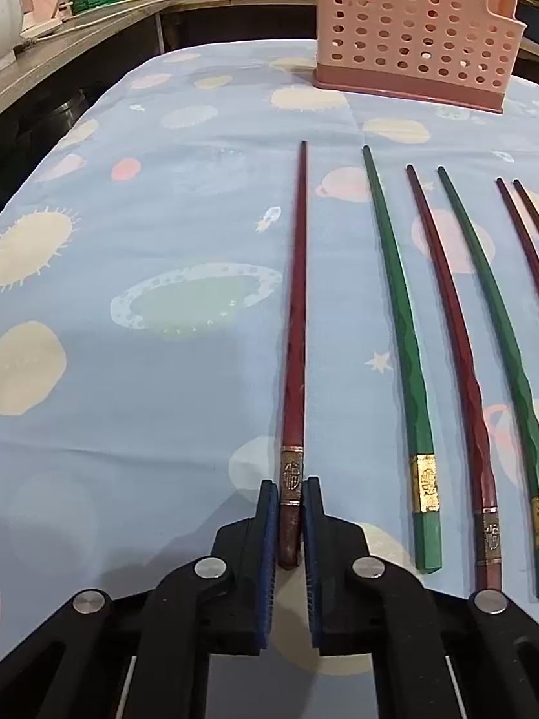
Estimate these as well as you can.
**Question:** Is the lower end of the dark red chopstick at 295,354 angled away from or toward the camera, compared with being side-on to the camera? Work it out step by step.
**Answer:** Ends: lower 287,568; upper 303,141
Axis, upper to lower (right, down, forward): (-0.07, 0.86, -0.50)
Result: Toward.

